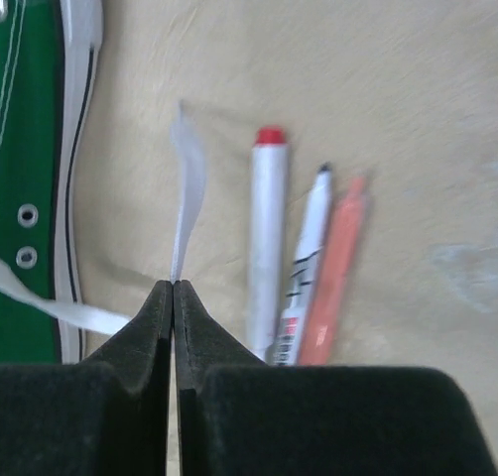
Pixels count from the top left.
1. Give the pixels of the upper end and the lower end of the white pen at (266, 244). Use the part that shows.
(272, 127) and (259, 360)
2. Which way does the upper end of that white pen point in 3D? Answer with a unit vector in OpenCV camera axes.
[0.04, -0.98, -0.21]
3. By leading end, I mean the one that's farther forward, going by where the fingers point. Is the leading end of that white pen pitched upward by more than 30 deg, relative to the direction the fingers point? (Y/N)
Y
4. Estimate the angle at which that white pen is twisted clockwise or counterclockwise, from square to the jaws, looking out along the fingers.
Clockwise by 1 deg.
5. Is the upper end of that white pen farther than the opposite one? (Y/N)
N
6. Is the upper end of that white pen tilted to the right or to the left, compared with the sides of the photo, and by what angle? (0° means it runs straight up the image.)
To the right by 3 deg.
